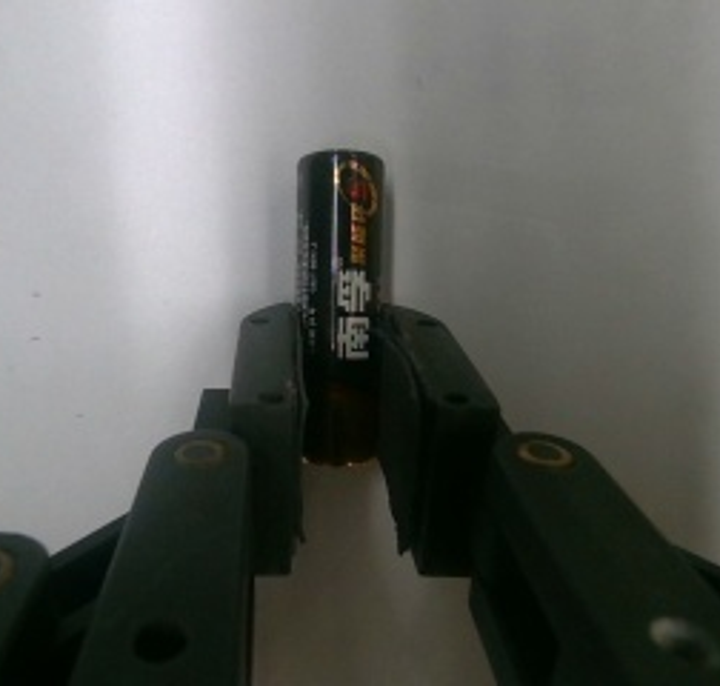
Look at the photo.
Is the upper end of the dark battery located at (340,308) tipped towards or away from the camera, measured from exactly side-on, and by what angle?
0°.

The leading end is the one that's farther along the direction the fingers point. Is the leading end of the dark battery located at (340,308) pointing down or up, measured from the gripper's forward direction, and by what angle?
Up by 75°.

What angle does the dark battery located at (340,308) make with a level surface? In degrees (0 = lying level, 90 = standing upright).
2°.

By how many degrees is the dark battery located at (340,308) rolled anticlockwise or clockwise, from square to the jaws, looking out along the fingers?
Anticlockwise by 1°.

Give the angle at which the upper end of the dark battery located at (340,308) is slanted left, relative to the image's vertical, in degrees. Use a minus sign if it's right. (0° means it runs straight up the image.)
1

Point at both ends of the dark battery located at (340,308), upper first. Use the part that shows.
(337,149) and (342,464)

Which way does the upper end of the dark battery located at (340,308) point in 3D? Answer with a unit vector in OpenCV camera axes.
[-0.01, -1.00, -0.05]

